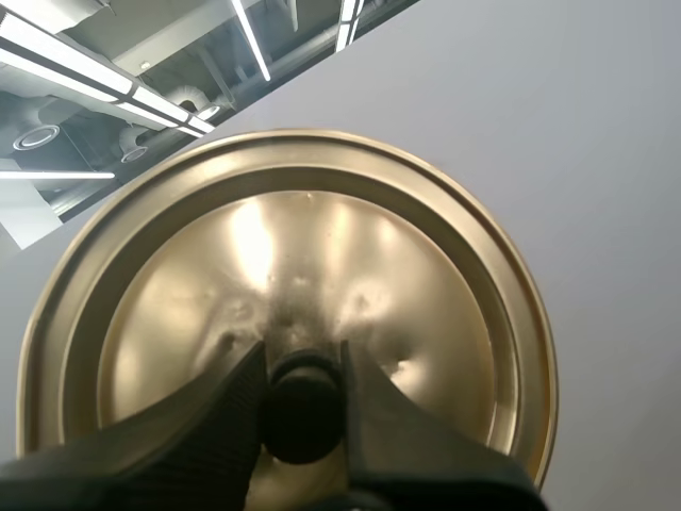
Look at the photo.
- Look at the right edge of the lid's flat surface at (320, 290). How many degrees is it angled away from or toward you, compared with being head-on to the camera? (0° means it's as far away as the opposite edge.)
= 0°
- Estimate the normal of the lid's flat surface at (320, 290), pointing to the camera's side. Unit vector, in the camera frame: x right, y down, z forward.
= x=0.05, y=-0.06, z=-1.00
